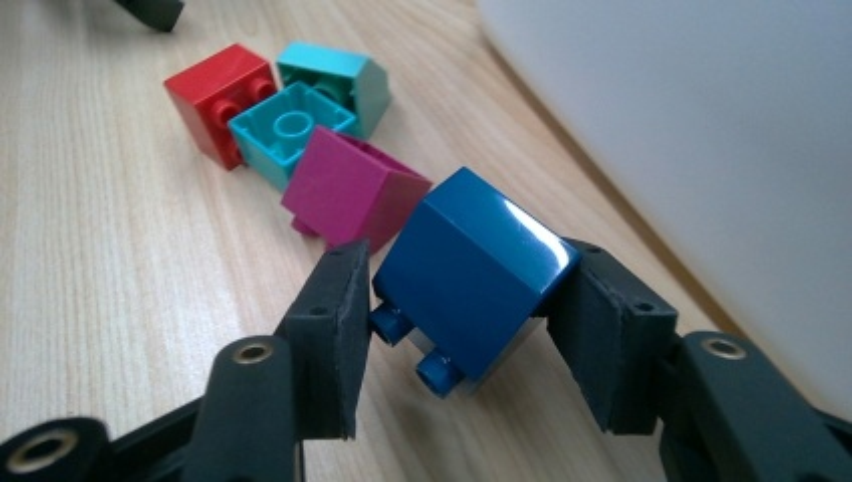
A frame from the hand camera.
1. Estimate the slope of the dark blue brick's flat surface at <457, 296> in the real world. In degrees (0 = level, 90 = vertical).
46 degrees
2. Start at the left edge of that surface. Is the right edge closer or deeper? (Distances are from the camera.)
closer
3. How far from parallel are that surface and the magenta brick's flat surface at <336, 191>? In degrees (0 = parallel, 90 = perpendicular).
4 degrees
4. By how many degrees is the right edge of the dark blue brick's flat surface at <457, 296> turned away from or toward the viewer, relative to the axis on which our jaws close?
toward by 28 degrees
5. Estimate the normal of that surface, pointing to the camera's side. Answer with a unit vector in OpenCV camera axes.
x=-0.46, y=0.06, z=-0.89
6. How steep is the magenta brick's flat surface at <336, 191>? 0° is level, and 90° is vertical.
43 degrees
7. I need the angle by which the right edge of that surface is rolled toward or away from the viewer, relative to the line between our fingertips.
toward by 26 degrees
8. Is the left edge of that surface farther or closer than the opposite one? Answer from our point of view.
farther
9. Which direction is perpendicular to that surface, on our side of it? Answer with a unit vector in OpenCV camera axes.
x=-0.43, y=0.01, z=-0.90
